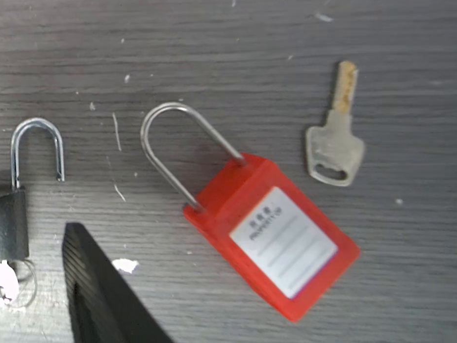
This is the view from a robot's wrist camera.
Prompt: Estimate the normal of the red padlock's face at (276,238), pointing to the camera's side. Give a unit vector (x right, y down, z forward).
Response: x=0.49, y=0.14, z=-0.86

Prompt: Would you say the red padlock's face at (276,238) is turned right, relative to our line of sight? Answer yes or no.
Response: yes

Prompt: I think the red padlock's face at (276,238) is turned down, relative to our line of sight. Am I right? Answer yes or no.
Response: yes

